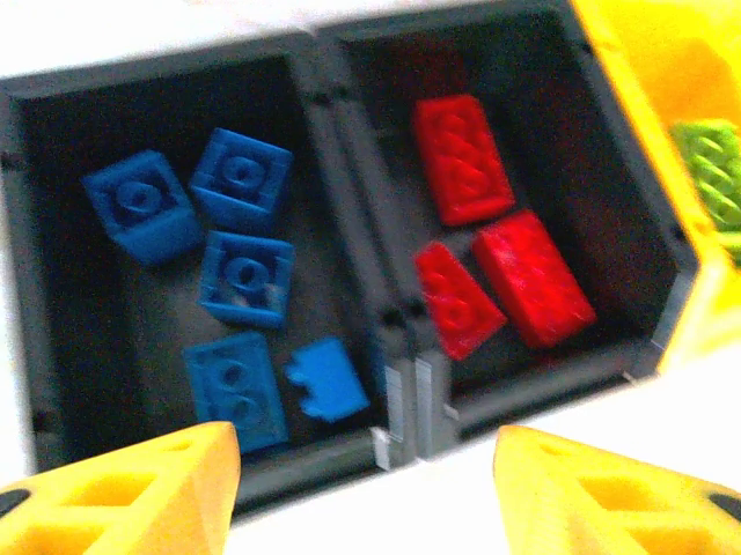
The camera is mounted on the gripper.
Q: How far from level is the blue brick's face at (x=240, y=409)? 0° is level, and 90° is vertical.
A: 5°
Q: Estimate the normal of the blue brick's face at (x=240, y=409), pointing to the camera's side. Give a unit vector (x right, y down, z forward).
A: (0.06, -0.28, -0.96)
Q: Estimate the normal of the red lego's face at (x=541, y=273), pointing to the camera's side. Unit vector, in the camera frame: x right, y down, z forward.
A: (0.06, -0.26, -0.97)
